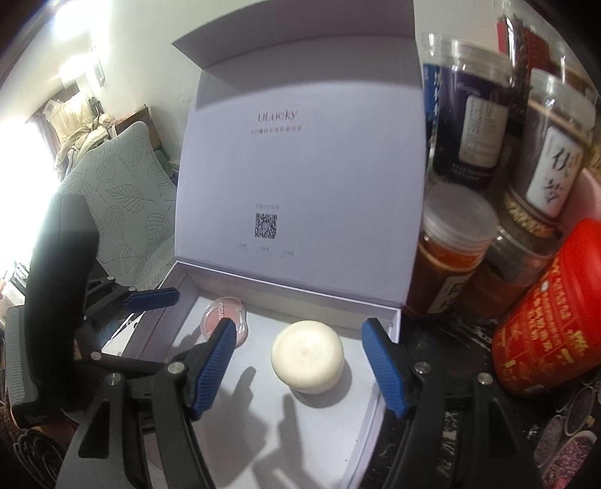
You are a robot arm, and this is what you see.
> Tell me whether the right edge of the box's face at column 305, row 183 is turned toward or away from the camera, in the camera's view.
toward
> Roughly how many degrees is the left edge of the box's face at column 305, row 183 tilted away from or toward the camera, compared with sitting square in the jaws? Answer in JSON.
{"direction": "away", "degrees": 22}
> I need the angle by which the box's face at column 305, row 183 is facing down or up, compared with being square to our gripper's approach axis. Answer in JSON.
{"direction": "up", "degrees": 4}
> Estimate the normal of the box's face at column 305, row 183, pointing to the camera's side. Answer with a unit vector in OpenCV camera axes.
x=-0.36, y=0.11, z=-0.93
